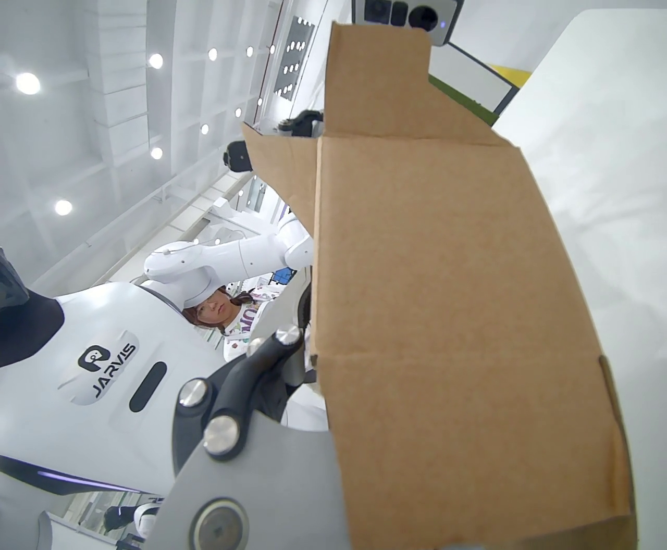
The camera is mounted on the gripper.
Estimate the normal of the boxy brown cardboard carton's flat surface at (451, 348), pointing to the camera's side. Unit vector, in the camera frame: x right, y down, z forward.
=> x=0.08, y=-0.39, z=-0.92
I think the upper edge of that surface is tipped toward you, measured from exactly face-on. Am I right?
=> nope
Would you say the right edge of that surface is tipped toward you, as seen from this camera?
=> nope
